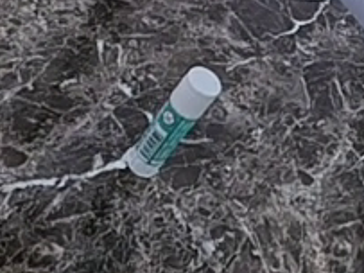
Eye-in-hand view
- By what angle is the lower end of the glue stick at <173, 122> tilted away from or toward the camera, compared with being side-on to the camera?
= Away by 41 degrees.
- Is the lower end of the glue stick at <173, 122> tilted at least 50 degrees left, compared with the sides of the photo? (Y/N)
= N
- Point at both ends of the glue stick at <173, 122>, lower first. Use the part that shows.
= <136, 173> and <212, 72>
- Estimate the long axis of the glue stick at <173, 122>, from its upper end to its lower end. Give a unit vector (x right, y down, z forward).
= [-0.47, 0.59, 0.66]
